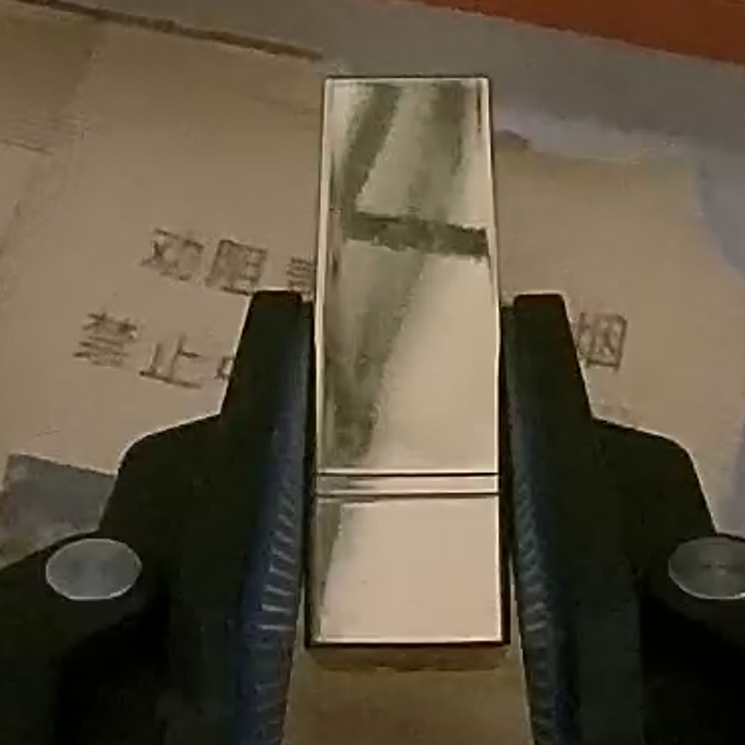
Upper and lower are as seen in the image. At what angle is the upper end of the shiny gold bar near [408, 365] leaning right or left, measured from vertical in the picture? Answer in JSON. {"direction": "left", "degrees": 1}
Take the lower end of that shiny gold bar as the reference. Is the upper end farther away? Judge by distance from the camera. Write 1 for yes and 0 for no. 1
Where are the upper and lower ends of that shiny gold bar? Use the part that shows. [404, 77] and [412, 651]
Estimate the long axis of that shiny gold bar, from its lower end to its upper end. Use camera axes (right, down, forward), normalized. (0.00, -0.97, 0.24)
